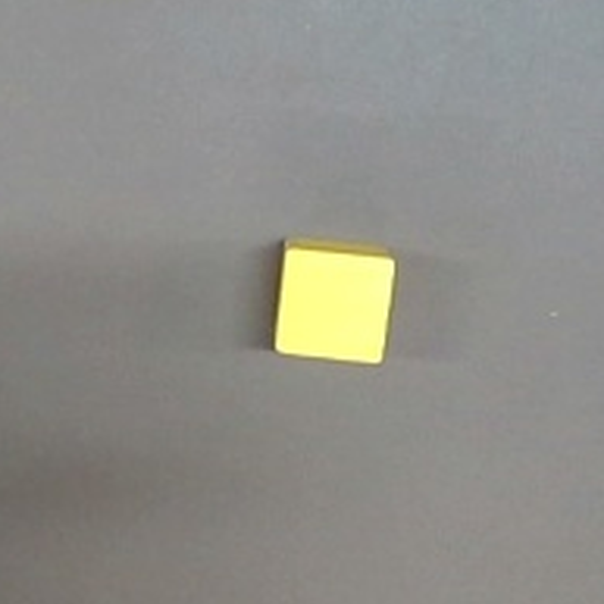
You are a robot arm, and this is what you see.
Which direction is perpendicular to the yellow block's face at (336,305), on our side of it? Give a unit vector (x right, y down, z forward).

[-0.05, 0.14, -0.99]

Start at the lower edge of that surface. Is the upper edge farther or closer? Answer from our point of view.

Closer.

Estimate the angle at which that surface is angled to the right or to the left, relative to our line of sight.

1° left.

